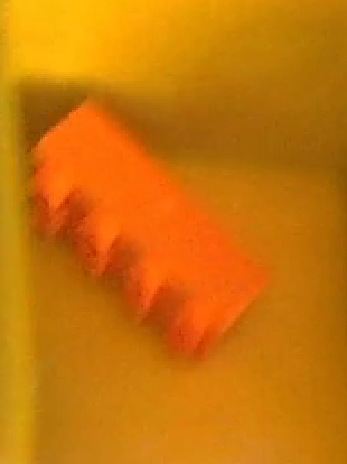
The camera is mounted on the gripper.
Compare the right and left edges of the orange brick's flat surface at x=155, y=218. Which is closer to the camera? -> Left.
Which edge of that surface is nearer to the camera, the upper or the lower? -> Lower.
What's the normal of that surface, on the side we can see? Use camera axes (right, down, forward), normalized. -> (0.17, -0.40, -0.90)
